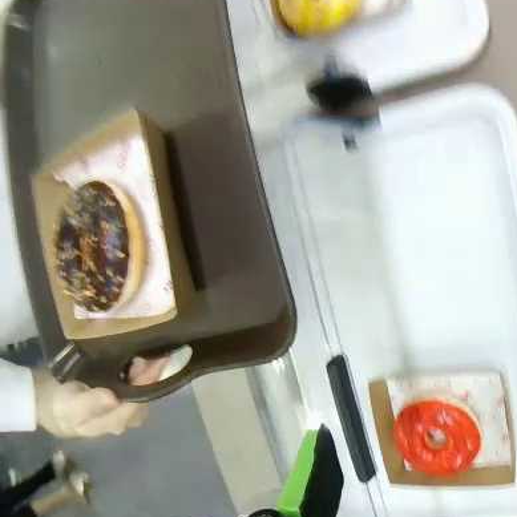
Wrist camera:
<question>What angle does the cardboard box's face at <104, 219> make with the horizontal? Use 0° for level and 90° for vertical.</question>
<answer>4 degrees</answer>
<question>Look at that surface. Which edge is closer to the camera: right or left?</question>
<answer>The right edge</answer>
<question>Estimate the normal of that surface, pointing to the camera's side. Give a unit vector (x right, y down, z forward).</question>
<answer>x=-0.52, y=0.08, z=-0.85</answer>
